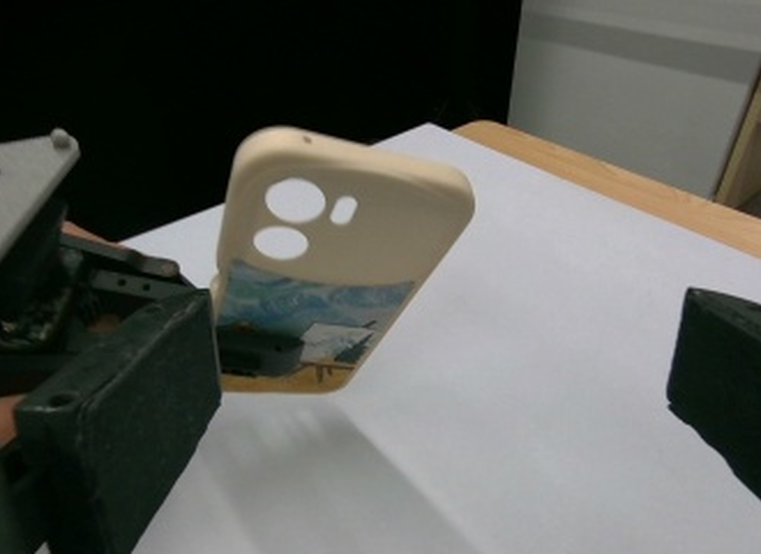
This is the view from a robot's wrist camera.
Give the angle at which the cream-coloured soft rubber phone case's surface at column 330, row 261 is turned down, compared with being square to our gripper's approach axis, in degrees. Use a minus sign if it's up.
36

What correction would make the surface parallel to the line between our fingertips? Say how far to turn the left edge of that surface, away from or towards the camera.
Turn it 7 degrees away from the camera.

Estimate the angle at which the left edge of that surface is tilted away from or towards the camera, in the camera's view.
4 degrees towards.

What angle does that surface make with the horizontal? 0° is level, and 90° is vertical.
75 degrees.

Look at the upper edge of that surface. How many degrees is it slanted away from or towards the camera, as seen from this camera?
52 degrees towards.

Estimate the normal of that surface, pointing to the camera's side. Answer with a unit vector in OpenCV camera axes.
[0.10, 0.80, -0.59]

